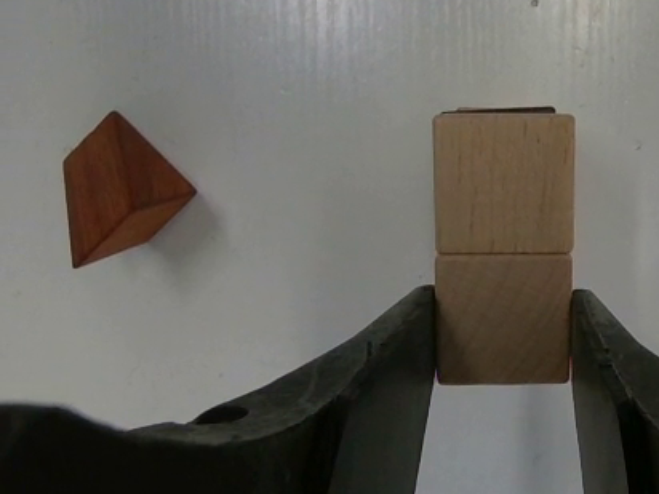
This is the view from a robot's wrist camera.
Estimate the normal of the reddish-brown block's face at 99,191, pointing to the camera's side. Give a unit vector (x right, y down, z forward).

(-0.63, -0.37, -0.68)

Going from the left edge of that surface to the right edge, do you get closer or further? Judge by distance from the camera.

closer

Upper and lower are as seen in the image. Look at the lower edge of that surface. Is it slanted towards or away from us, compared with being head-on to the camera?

towards us

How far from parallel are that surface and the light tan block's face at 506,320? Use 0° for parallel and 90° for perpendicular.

44 degrees

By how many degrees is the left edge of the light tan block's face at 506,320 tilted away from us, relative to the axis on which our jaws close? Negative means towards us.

-2

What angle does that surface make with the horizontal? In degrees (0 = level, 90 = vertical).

2 degrees

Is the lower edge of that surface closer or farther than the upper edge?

farther

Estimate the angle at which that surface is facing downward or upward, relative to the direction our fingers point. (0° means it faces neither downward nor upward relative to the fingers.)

upward by 38 degrees

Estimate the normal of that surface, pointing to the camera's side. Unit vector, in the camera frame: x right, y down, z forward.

(-0.28, 0.24, -0.93)

